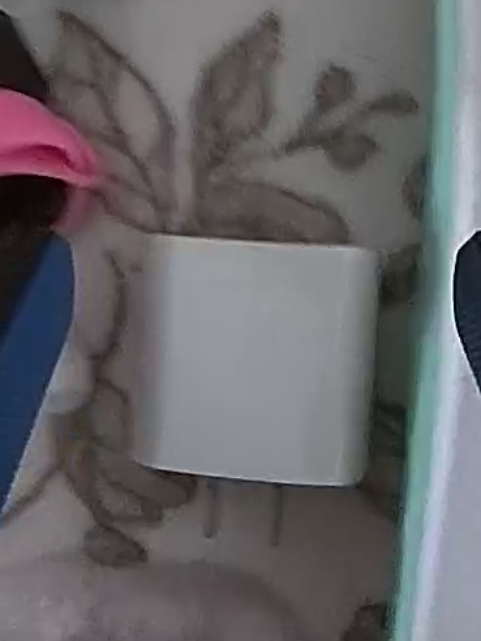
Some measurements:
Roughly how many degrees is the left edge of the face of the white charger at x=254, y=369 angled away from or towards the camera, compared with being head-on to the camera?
away from the camera by 6 degrees
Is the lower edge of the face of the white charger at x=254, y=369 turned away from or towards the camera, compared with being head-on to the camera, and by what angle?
away from the camera by 5 degrees
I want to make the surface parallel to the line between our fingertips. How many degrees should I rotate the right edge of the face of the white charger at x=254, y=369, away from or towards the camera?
turn it away from the camera by 7 degrees
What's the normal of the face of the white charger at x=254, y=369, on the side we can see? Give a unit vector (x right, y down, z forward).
[-0.13, 0.03, -0.99]
